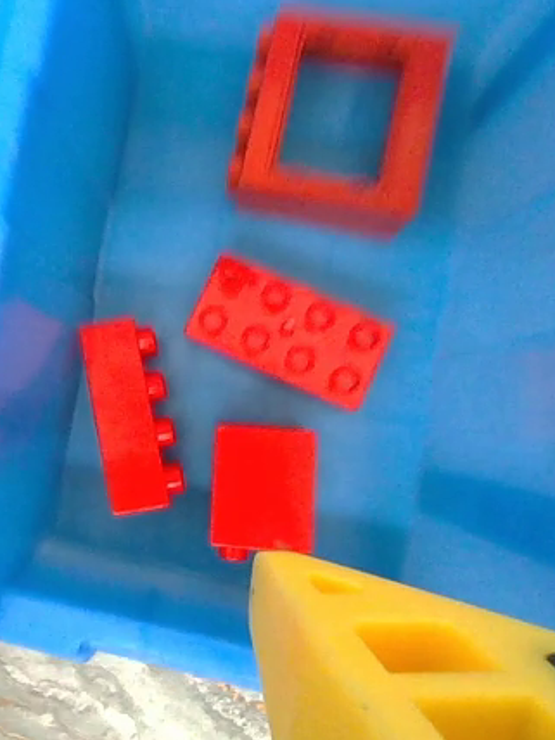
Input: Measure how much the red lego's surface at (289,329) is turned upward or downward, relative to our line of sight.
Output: Up by 5 degrees
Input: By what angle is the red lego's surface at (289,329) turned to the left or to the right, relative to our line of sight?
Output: Right by 5 degrees
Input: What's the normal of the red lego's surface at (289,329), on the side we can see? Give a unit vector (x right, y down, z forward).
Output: x=0.08, y=-0.03, z=-1.00
